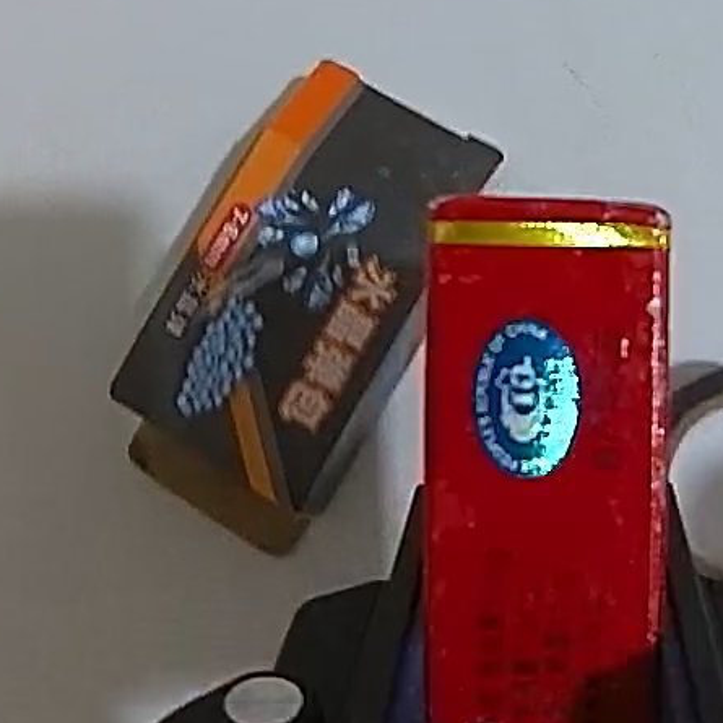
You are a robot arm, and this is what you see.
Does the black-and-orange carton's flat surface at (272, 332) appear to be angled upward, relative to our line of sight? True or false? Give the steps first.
Normal (right, down, forward): x=-0.14, y=-0.12, z=-0.98
Result: true

